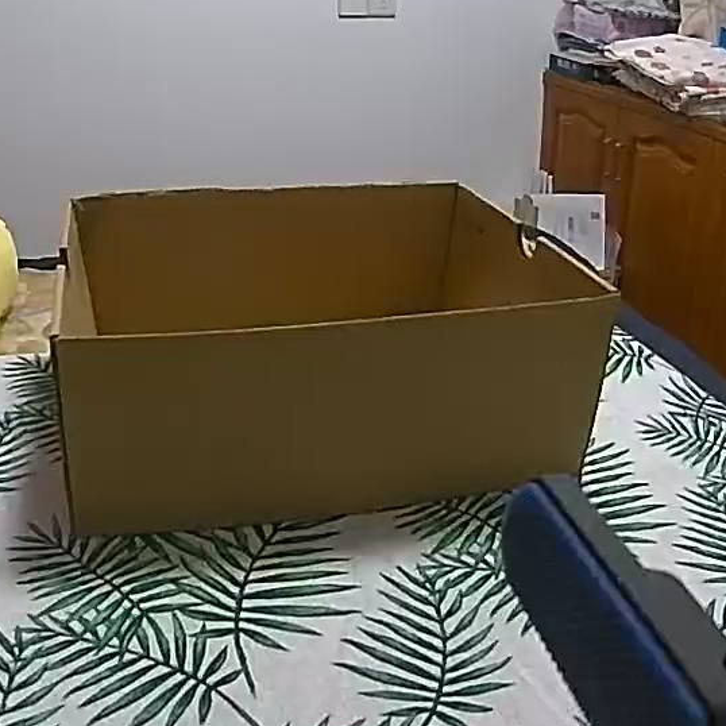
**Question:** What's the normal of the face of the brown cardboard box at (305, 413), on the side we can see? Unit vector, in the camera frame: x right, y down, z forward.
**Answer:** x=0.30, y=0.50, z=-0.81

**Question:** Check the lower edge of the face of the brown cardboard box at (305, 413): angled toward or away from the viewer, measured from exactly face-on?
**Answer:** Away from the viewer

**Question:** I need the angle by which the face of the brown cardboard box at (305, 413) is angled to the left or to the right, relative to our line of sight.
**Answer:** 16° to the right

